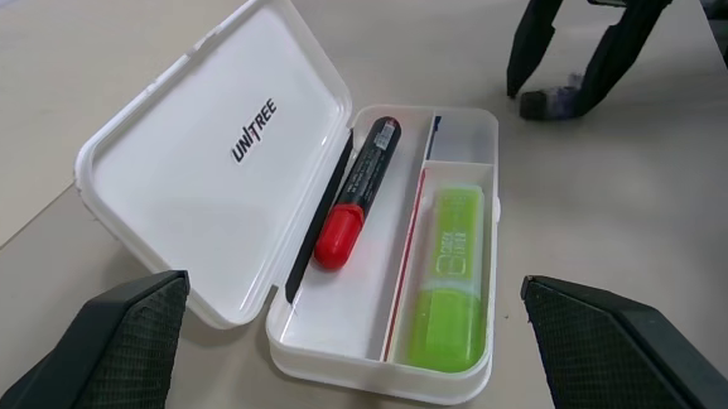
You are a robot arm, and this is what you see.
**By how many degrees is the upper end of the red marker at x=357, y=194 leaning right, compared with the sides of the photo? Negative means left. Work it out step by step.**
Ends: upper x=391, y=117; lower x=324, y=268
Result: 24

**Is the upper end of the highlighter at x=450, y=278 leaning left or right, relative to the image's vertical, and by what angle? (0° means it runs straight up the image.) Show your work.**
Ends: upper x=458, y=184; lower x=442, y=371
Result: Right by 5°

